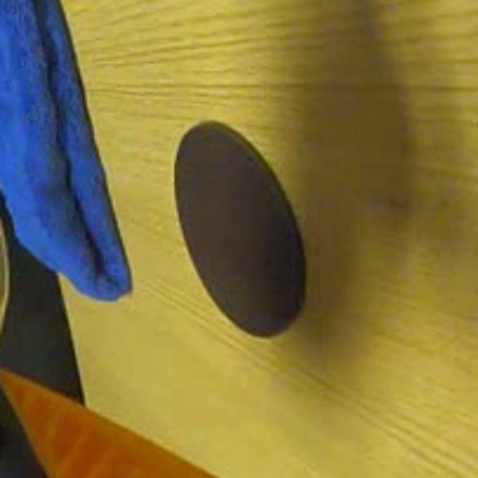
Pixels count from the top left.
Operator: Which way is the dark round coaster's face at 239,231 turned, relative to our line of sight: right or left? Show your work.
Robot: Normal (right, down, forward): [-0.83, 0.34, -0.44]
Result: left
